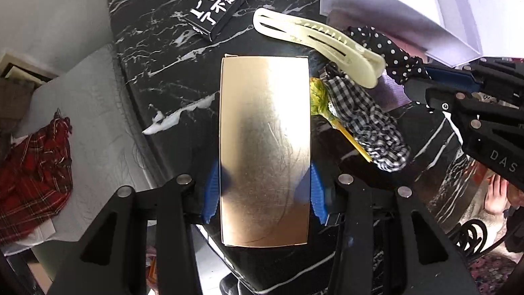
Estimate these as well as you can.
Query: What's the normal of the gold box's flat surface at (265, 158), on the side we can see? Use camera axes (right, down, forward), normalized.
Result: [0.02, 0.08, -1.00]
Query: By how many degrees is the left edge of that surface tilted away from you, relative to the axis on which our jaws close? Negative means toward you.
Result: 0
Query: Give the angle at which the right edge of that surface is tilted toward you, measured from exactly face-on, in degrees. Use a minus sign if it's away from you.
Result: -2
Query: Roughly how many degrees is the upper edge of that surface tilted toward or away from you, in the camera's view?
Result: toward by 7°
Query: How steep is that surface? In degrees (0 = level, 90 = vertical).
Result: 6°
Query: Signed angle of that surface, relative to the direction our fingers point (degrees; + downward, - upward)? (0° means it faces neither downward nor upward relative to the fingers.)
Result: -28
